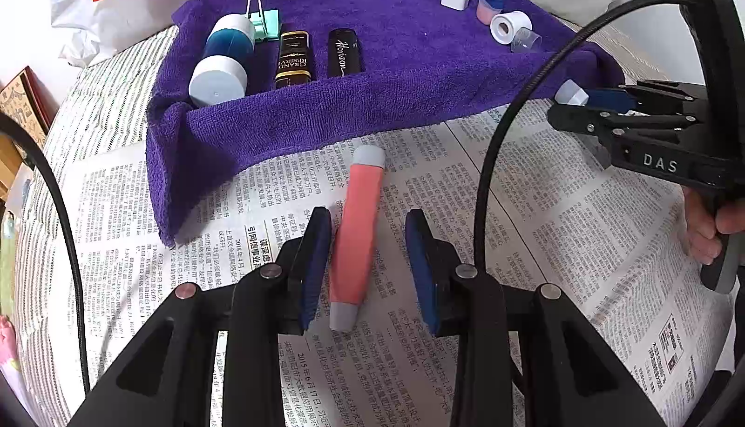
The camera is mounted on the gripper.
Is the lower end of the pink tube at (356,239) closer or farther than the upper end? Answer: Closer.
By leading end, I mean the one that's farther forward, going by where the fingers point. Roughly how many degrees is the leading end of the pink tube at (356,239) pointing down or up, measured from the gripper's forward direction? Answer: 38 deg up.
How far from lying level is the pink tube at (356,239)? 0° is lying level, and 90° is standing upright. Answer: 3 deg.
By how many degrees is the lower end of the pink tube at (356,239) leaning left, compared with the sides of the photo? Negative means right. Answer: 9
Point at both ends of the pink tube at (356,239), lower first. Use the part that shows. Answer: (341,332) and (371,145)
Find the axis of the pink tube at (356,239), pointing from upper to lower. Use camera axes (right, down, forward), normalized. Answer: [-0.13, 0.91, -0.39]
